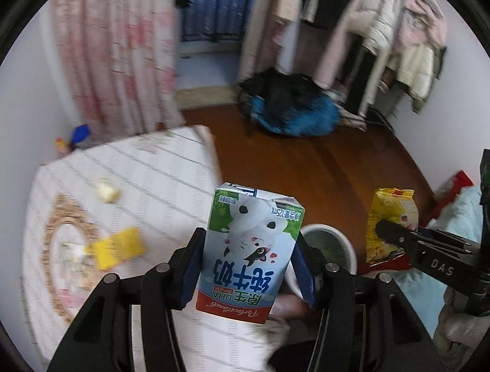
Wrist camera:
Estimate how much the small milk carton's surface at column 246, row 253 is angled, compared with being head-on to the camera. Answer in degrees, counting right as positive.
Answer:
-3
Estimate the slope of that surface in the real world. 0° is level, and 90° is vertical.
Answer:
38°
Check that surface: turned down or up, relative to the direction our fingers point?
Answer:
up
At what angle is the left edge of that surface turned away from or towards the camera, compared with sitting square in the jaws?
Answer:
away by 3°
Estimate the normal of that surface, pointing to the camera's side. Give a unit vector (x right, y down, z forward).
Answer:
[-0.05, 0.06, -1.00]
